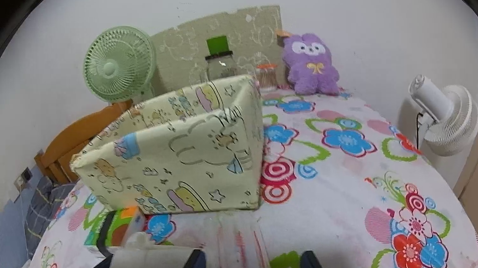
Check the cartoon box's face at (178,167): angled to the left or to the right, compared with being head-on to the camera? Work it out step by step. Normal (right, down, forward): [-0.09, 0.46, -0.88]
Result: Left.
